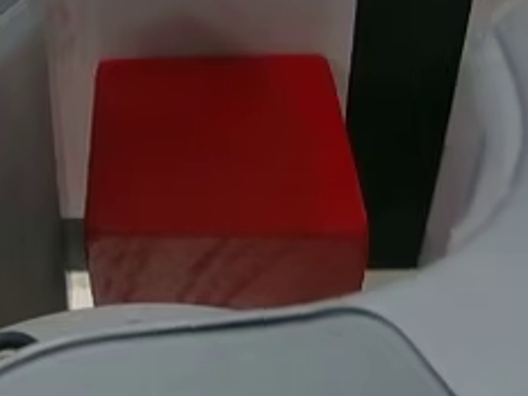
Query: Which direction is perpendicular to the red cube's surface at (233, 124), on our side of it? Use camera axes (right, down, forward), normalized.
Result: x=0.06, y=-0.73, z=-0.68
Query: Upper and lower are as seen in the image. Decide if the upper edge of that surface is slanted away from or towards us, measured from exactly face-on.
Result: Away from us.
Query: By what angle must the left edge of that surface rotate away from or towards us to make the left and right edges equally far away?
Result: Turn it 4 degrees away from us.
